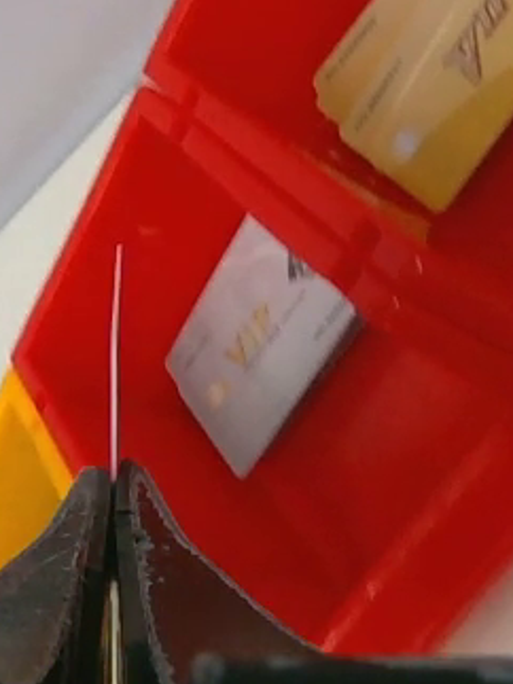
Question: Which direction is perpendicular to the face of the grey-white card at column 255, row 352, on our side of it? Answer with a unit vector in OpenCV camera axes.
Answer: x=-0.71, y=-0.13, z=-0.69

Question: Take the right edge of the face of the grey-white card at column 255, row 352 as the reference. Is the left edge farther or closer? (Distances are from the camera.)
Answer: farther

